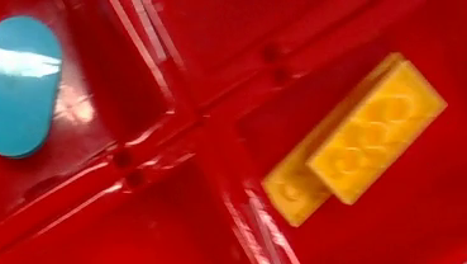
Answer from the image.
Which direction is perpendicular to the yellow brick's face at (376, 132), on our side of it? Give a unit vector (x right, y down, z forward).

[0.33, -0.08, -0.94]

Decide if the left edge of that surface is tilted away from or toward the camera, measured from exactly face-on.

Toward.

